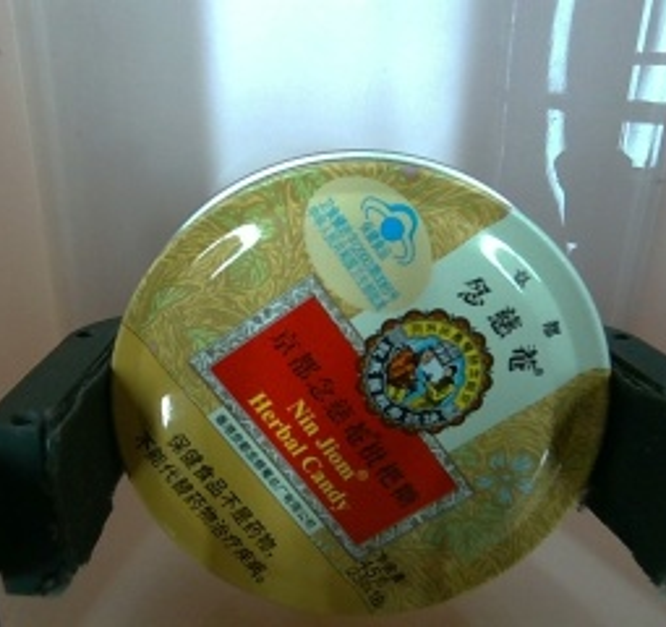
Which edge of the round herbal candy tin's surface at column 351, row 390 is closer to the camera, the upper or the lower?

upper

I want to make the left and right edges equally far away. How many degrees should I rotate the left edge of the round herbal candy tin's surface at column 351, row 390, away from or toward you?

turn it 4° away from me

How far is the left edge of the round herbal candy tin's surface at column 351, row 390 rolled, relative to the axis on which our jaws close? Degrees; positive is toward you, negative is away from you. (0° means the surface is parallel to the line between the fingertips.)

-3

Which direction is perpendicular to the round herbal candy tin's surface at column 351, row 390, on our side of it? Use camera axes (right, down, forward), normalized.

[0.03, 0.21, -0.98]

